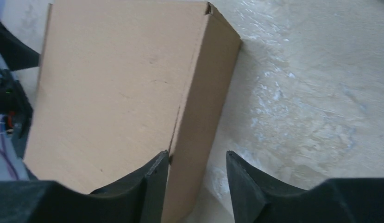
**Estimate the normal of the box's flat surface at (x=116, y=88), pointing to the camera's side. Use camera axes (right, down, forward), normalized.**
(-0.55, -0.02, -0.83)

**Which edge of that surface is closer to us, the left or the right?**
right

